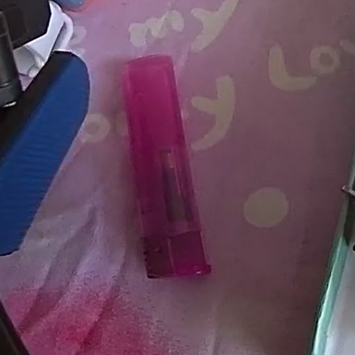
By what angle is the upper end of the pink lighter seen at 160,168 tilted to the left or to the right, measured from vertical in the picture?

9° to the left.

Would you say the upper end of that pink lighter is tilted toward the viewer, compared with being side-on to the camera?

No.

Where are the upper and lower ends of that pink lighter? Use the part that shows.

146,56 and 180,278

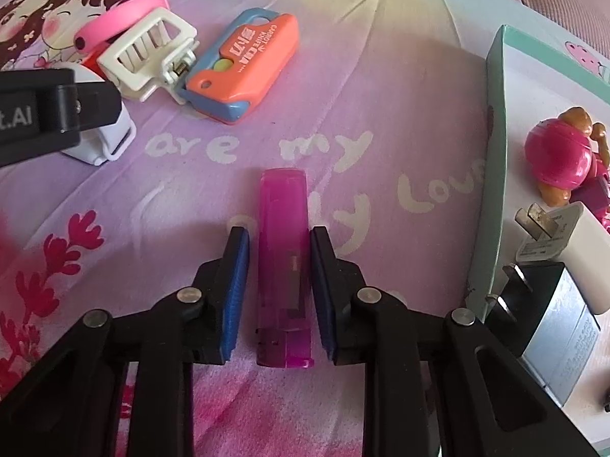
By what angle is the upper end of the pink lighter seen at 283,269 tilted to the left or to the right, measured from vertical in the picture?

1° to the right.

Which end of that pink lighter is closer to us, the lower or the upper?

The lower end.

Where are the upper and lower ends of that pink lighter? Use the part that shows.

284,168 and 281,368

